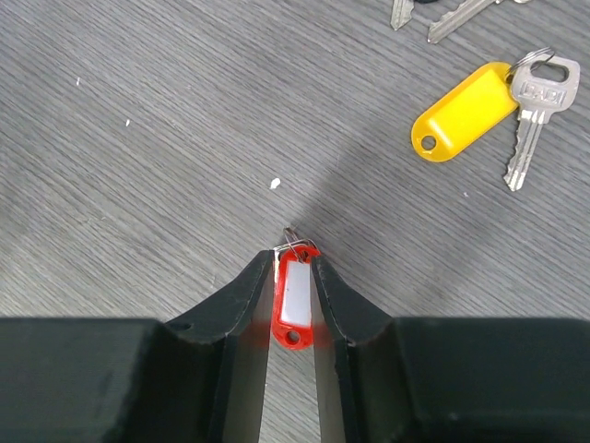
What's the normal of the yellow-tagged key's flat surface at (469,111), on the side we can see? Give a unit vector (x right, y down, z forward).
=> [-0.21, 0.07, -0.98]
